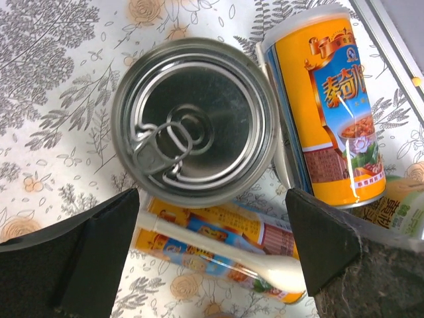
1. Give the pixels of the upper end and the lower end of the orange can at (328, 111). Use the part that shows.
(302, 11) and (351, 207)
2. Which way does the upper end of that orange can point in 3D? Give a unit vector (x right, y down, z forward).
[-0.29, -0.95, -0.09]
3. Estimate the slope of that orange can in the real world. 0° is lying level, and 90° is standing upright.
0°
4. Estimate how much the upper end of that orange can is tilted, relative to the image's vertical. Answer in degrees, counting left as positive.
14
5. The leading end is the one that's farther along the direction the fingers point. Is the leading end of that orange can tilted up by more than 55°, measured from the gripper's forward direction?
nope
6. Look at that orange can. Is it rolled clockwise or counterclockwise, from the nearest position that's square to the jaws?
counterclockwise
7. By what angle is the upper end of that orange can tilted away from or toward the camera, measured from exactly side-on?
toward the camera by 3°
